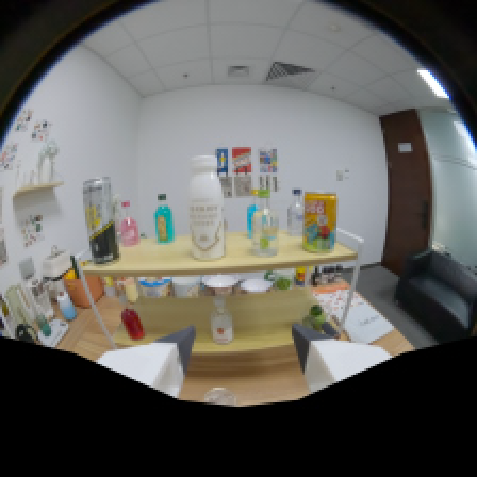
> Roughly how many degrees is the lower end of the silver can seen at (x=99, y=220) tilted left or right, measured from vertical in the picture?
8° right
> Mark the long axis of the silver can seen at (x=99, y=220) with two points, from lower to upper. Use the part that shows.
(x=107, y=262) and (x=96, y=178)
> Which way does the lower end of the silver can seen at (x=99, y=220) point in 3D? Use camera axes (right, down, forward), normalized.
x=0.04, y=0.96, z=0.27
